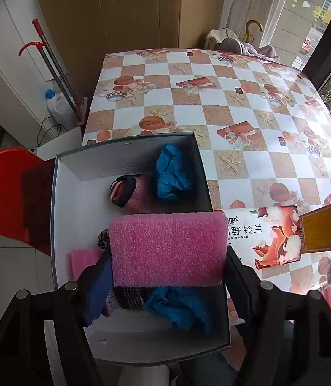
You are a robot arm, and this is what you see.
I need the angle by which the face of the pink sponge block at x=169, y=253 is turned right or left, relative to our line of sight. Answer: 0 degrees
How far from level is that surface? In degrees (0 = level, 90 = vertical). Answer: 13 degrees
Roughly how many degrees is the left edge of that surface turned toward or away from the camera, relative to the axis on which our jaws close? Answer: 2 degrees away
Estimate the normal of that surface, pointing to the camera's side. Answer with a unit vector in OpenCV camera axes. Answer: x=-0.03, y=-0.07, z=-1.00
